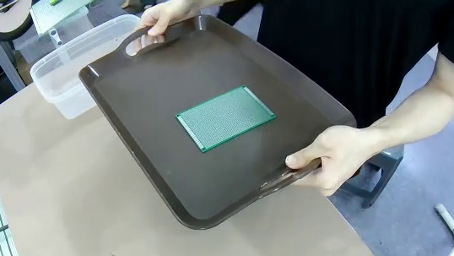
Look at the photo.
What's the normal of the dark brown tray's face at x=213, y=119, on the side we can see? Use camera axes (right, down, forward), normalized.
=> [0.03, -0.63, -0.78]
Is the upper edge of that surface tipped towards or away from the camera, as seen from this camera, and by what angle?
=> away from the camera by 40°
